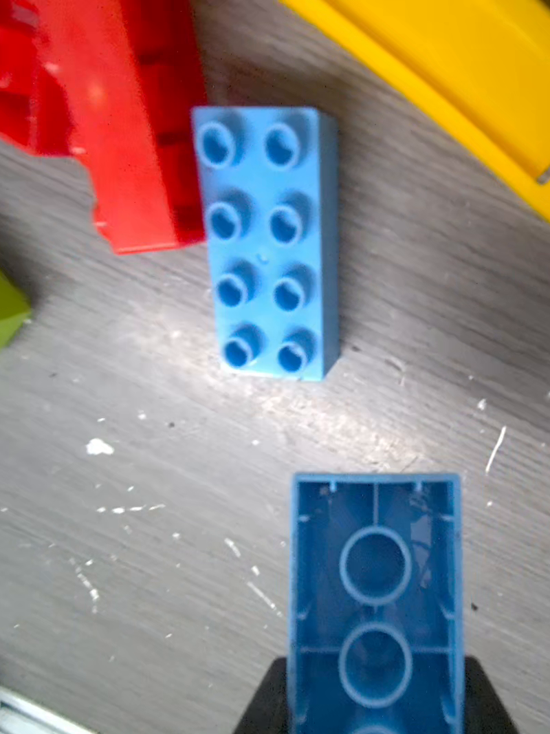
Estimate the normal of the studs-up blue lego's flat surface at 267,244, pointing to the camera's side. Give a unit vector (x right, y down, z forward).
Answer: [-0.35, 0.34, -0.87]
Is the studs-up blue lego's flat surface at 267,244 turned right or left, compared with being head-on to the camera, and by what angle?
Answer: 22 degrees left
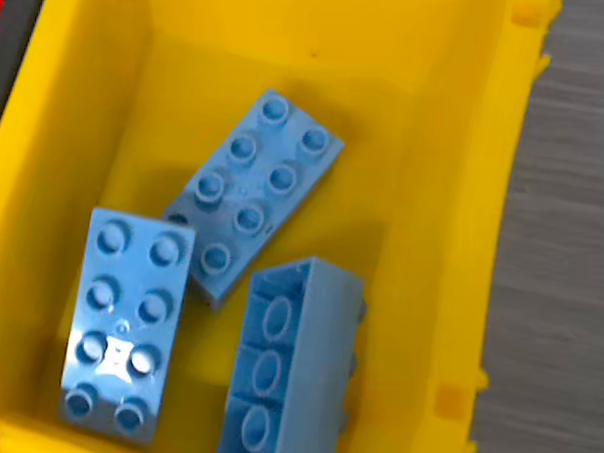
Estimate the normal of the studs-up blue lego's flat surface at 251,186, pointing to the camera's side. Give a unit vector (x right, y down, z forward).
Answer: [0.16, -0.35, -0.92]
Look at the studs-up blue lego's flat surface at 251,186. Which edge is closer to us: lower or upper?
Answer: Lower
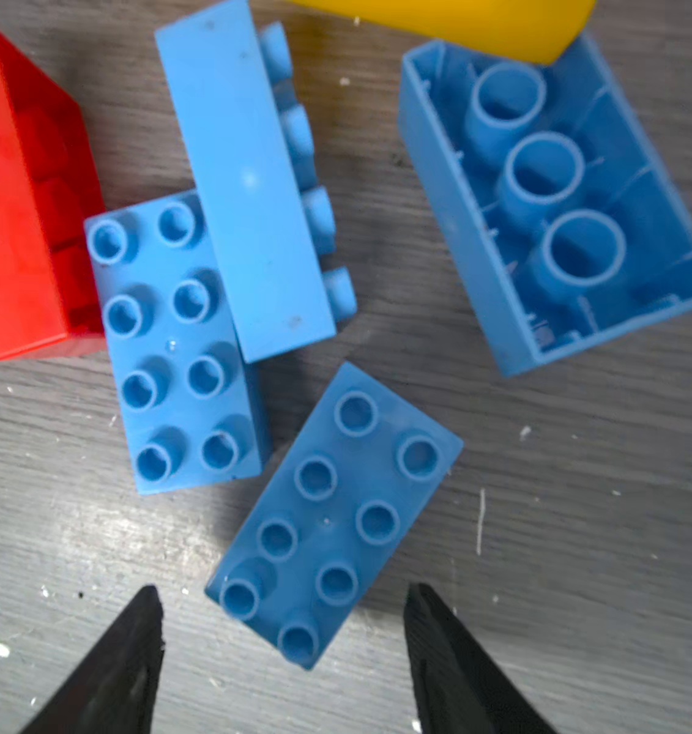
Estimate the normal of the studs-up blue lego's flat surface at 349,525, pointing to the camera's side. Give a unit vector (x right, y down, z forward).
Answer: [-0.01, 0.00, -1.00]
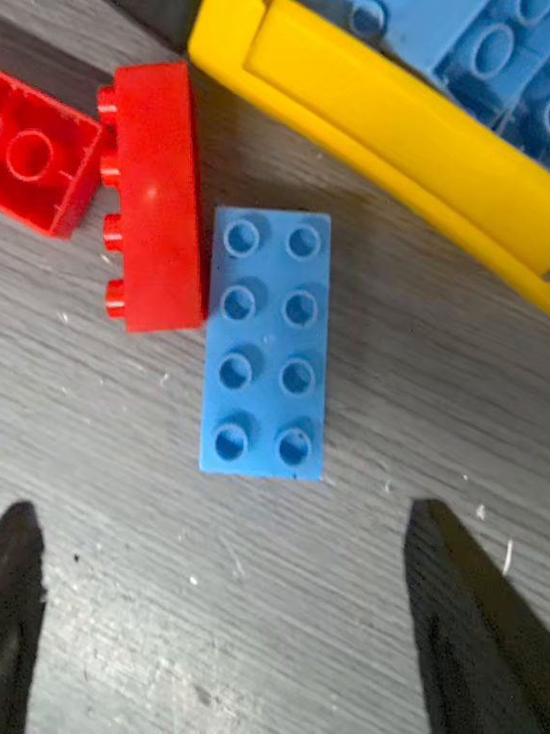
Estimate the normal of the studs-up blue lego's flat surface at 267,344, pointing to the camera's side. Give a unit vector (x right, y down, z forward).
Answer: [0.06, 0.14, -0.99]
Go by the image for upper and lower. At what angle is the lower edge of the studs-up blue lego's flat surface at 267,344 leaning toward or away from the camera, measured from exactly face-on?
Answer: 6 degrees away
